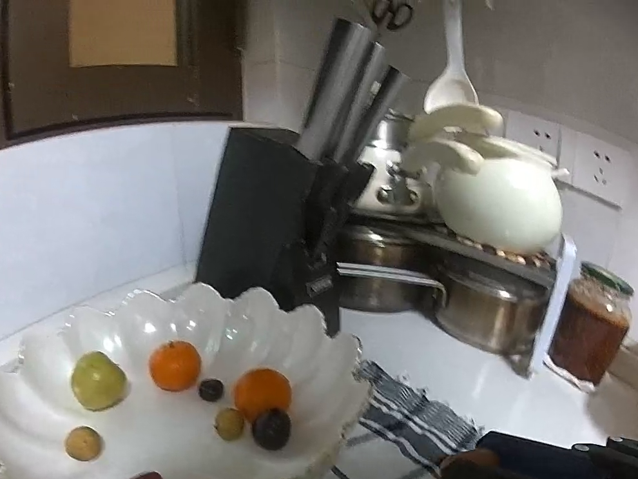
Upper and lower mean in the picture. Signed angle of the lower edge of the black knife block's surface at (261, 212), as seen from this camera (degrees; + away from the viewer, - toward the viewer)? 8
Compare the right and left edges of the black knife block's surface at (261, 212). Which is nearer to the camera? right
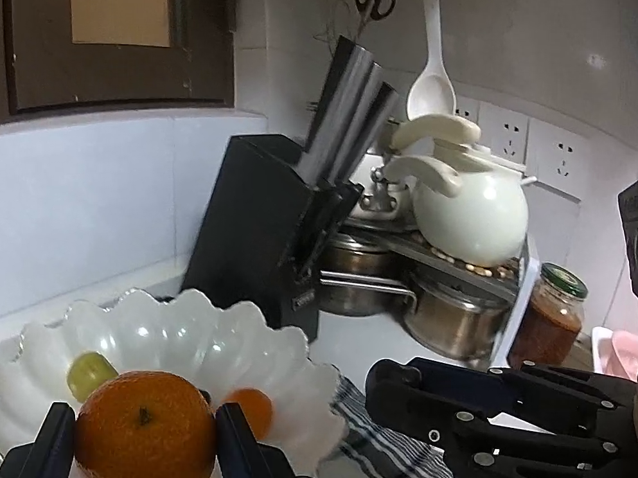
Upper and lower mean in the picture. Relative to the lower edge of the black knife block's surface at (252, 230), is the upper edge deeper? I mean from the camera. no
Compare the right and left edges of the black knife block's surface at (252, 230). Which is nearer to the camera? right
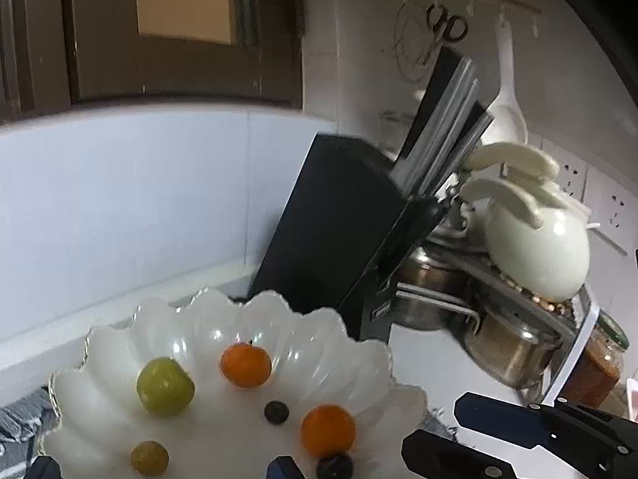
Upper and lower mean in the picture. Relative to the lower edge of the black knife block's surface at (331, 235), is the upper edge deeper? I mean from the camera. no
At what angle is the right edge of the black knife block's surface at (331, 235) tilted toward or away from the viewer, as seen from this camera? 35° toward
